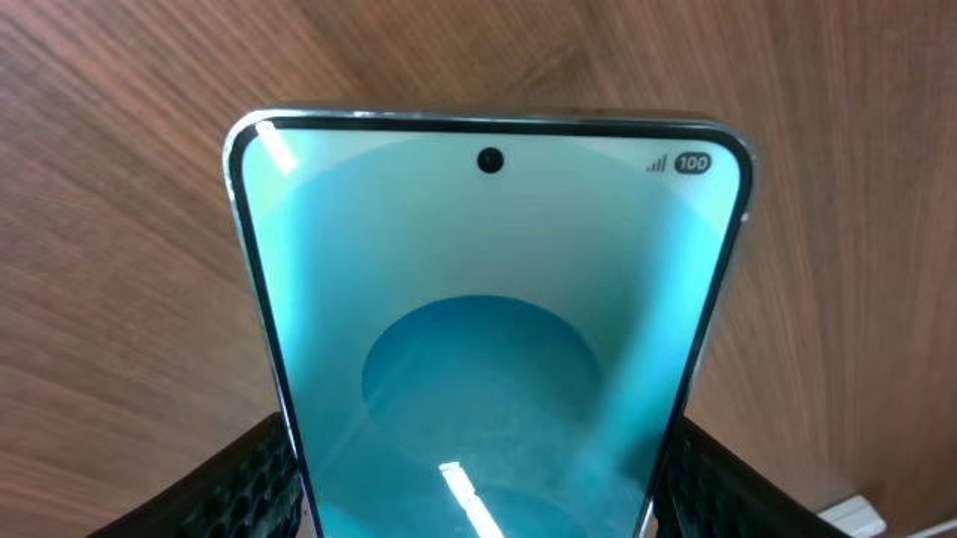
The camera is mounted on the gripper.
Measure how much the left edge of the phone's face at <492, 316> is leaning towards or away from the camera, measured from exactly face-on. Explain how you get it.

Normal (right, down, forward): (-0.02, 0.45, -0.89)
Result: 0 degrees.

